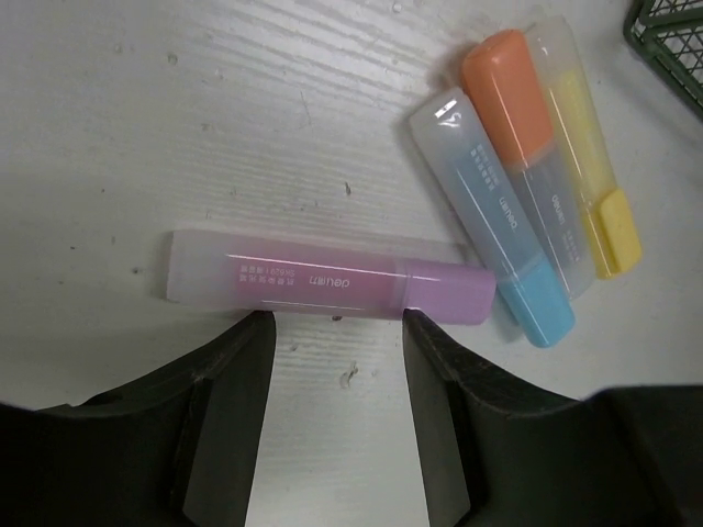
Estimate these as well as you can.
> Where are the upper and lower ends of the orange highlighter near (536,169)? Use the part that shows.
(484,40) and (585,295)
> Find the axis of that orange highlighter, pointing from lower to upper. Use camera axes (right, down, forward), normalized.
[-0.53, -0.72, -0.46]
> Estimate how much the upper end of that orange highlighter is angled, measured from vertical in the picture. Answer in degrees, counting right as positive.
-22
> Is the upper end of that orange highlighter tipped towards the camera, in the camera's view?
Yes.
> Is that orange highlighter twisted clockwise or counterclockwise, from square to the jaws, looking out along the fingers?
Counterclockwise.
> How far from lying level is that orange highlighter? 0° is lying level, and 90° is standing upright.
1°.
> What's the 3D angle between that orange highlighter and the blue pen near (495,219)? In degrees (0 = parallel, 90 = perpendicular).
6°.
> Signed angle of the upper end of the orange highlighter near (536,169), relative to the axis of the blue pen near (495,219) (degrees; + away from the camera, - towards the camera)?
-5
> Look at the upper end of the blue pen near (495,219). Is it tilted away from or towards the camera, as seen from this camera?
Towards.
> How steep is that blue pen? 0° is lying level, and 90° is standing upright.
5°.
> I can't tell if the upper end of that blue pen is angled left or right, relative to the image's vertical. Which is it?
Left.
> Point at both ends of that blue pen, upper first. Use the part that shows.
(430,101) and (561,342)
